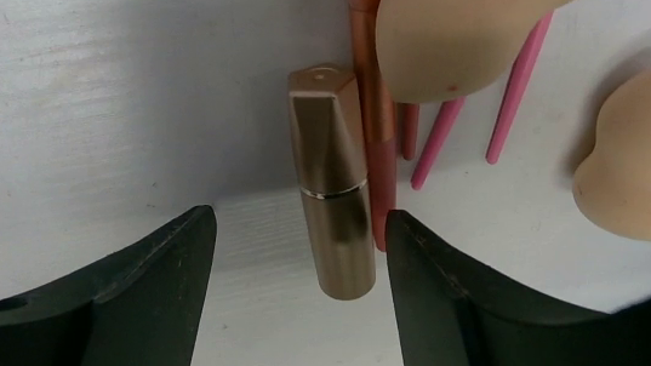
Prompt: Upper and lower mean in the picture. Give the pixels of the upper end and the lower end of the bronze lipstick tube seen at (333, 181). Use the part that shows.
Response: (319, 65) and (348, 299)

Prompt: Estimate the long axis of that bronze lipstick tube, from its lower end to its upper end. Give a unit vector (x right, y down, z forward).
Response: [-0.11, -0.78, -0.61]

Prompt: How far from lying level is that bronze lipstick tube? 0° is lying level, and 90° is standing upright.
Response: 2 degrees

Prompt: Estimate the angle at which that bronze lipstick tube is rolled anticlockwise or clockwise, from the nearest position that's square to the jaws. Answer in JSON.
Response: {"direction": "anticlockwise", "degrees": 7}

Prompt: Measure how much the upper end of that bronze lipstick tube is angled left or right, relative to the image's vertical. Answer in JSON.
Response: {"direction": "left", "degrees": 7}

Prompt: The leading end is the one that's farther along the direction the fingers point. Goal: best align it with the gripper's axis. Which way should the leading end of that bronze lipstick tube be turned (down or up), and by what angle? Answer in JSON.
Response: {"turn": "down", "degrees": 75}

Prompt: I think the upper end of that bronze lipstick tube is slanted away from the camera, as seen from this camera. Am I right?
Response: No

